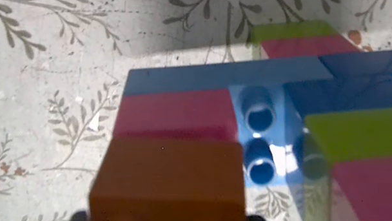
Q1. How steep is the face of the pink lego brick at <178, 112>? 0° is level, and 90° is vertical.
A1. 86 degrees.

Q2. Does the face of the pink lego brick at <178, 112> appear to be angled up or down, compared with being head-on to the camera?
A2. Up.

